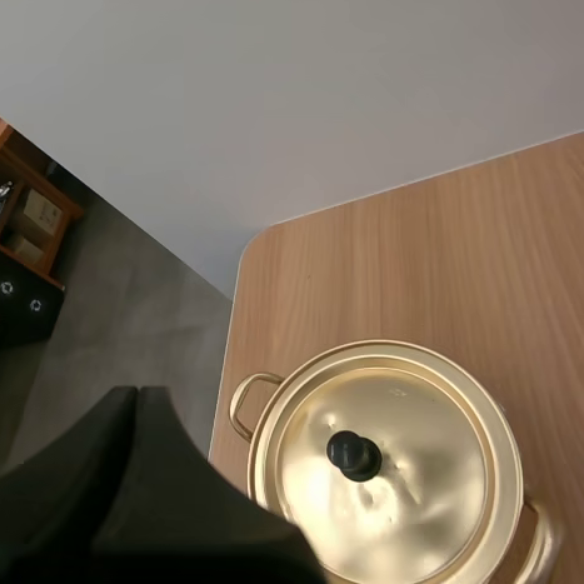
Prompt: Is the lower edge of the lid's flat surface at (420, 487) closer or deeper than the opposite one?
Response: Closer

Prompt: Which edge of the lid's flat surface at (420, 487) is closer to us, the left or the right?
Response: The right edge

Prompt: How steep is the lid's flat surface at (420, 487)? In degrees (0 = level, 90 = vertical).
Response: 3 degrees

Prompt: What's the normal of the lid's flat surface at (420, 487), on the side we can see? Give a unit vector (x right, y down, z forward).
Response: [-0.50, -0.44, -0.74]

